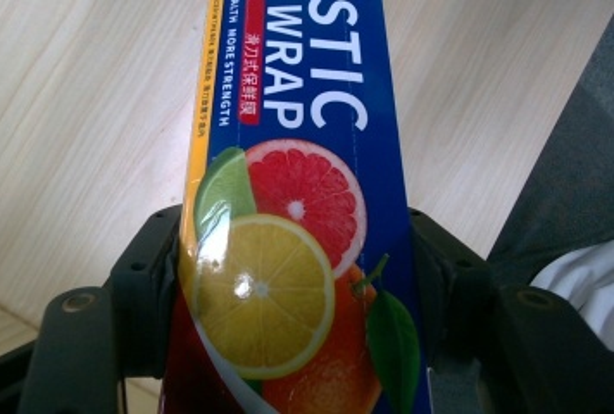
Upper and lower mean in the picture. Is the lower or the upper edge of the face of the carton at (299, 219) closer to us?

lower

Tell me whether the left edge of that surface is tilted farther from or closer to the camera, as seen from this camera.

closer

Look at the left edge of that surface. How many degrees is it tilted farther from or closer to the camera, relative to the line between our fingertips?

closer by 3°

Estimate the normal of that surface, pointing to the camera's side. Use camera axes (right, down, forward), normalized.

x=0.19, y=-0.33, z=-0.93

